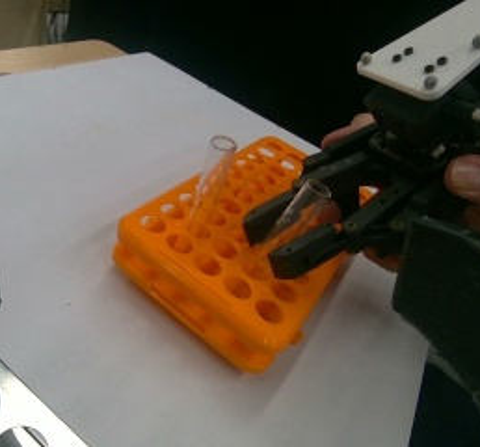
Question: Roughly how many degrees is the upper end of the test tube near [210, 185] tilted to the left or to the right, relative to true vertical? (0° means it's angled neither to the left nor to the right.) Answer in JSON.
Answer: {"direction": "left", "degrees": 4}

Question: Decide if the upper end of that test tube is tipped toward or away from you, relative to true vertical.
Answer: toward

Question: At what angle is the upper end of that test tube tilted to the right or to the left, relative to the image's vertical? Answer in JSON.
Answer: {"direction": "right", "degrees": 18}

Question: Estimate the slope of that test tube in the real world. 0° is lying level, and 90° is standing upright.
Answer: 78 degrees

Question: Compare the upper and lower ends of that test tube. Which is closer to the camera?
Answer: the upper end

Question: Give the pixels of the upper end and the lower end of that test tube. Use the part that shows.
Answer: [227, 136] and [194, 232]

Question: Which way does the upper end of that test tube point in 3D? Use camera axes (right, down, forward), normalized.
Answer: [0.29, -0.63, -0.72]

